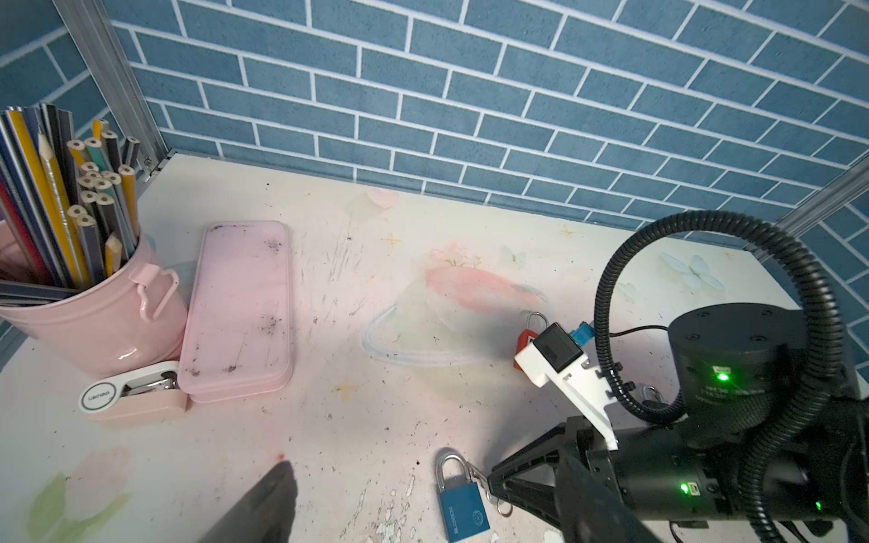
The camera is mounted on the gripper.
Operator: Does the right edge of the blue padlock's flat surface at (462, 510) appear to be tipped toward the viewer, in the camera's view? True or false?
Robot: False
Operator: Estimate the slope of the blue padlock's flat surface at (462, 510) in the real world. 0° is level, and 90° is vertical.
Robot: 0°
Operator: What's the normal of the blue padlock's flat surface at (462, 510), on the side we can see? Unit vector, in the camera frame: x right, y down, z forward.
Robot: x=0.23, y=-0.65, z=-0.72
